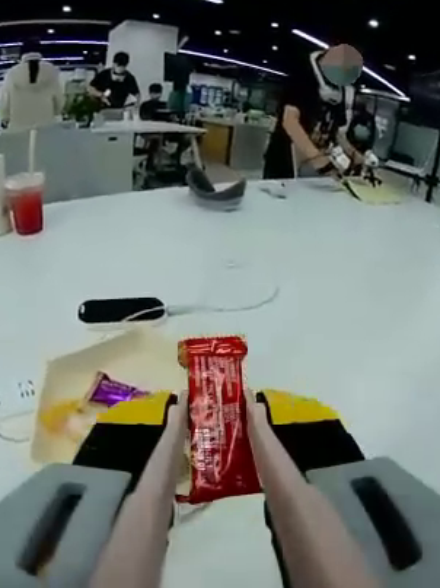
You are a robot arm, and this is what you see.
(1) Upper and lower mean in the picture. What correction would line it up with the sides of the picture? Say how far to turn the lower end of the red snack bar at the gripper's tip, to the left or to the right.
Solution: turn it 4° left
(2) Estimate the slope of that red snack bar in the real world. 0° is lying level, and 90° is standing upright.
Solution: 8°
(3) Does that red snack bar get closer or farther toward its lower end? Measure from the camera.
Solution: closer
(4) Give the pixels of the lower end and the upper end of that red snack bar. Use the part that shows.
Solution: <224, 501> and <211, 336>
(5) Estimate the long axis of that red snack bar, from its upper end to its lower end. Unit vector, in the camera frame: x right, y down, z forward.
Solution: [0.08, 0.70, -0.71]
